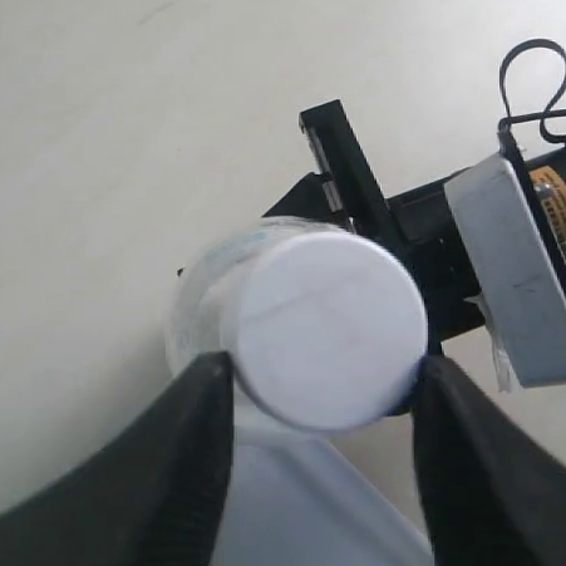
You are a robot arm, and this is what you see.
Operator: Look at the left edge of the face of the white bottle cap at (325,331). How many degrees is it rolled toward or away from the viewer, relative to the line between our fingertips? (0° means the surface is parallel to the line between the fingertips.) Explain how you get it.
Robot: Normal (right, down, forward): x=0.12, y=0.05, z=-0.99
Line between the fingertips: x=1.00, y=0.01, z=-0.06
Result: Toward by 11 degrees
